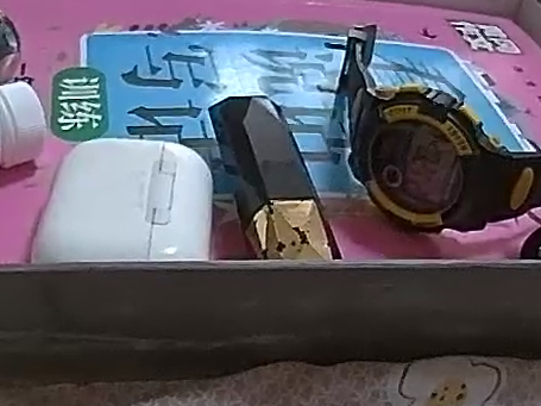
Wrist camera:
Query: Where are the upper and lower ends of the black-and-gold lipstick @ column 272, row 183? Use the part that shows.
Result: column 240, row 93 and column 303, row 274
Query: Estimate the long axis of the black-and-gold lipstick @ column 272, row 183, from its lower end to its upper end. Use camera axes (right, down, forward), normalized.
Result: (-0.21, -0.65, 0.73)
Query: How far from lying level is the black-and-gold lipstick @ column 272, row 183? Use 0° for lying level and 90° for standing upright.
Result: 1°
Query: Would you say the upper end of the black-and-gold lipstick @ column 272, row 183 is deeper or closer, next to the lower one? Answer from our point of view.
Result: Deeper
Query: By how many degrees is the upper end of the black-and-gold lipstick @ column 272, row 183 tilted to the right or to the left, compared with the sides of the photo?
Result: 19° left
